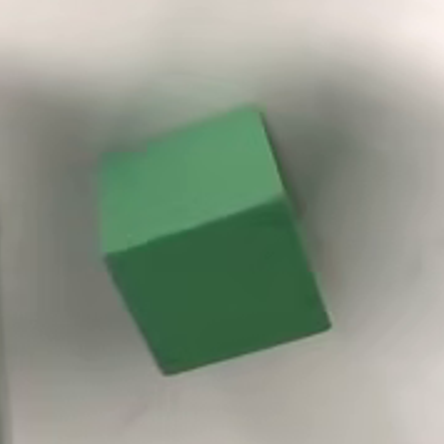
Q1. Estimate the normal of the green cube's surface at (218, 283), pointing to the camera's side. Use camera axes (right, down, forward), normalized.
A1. [0.12, 0.58, -0.80]

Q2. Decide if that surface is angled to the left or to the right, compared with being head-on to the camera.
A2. To the right

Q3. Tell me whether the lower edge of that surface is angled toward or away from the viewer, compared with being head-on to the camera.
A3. Away from the viewer

